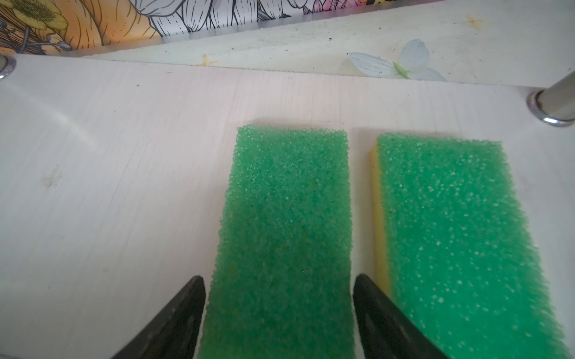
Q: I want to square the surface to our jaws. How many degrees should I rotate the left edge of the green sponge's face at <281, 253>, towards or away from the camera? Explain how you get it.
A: Normal (right, down, forward): [0.00, -0.37, -0.93]
Line between the fingertips: [1.00, 0.00, 0.05]
Result: Turn it 2 degrees towards the camera.
